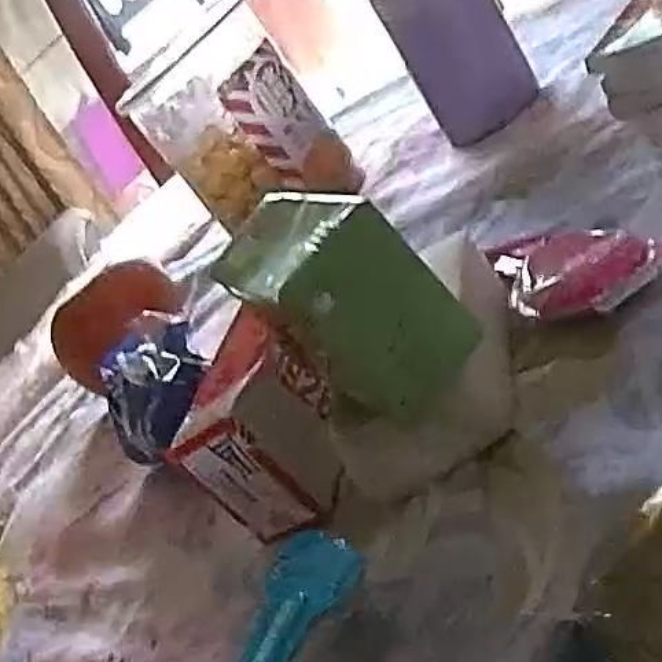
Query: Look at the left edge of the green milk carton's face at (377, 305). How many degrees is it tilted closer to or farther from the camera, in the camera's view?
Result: 11 degrees closer
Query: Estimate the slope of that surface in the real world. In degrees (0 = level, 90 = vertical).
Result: 83 degrees
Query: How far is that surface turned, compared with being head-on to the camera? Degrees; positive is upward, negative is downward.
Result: -9
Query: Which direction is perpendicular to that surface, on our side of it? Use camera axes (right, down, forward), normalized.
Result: x=0.14, y=0.18, z=-0.97
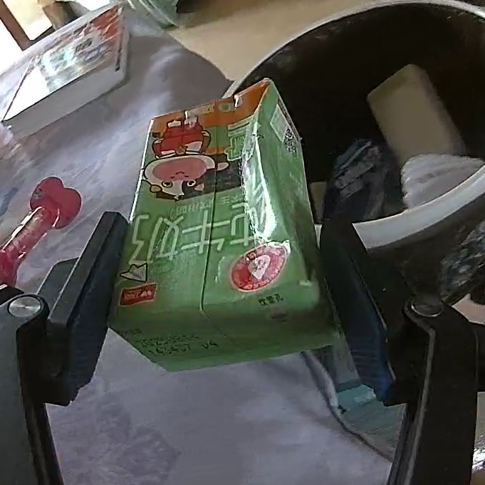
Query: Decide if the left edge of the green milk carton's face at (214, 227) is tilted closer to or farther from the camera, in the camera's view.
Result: farther
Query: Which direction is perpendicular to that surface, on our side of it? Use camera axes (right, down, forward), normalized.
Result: x=-0.30, y=-0.57, z=-0.76
